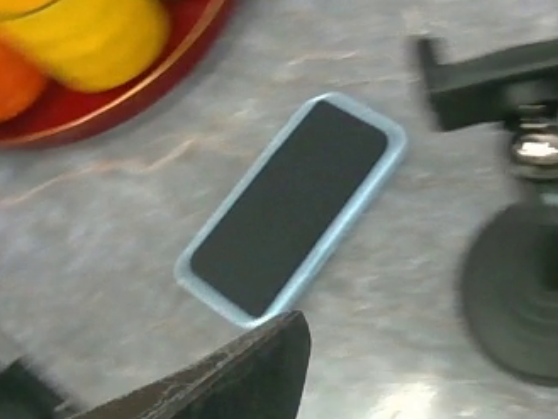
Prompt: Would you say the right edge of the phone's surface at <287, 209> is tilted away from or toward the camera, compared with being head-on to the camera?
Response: Toward the camera

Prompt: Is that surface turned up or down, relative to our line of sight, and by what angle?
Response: Up by 25°

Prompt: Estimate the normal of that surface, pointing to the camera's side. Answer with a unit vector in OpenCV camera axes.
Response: (-0.40, -0.39, -0.83)

